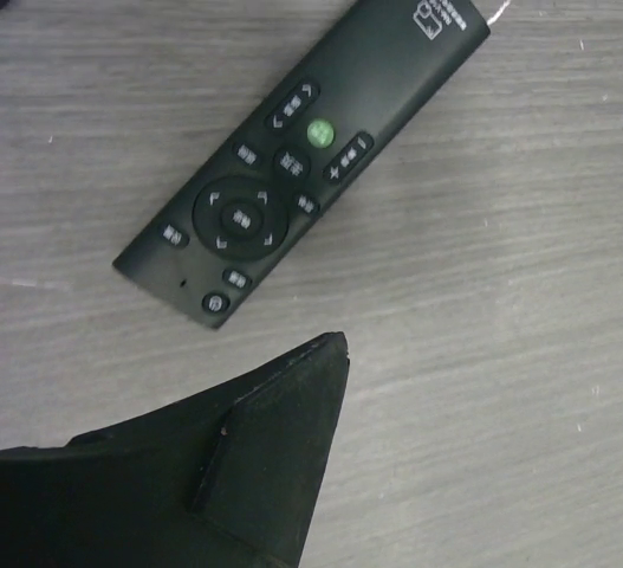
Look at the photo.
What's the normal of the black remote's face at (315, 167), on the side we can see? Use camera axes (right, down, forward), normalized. (0.04, 0.27, -0.96)
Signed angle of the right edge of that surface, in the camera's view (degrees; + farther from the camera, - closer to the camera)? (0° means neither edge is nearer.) 2
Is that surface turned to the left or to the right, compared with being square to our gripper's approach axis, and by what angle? right by 25°
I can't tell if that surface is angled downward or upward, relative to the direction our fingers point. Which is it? up
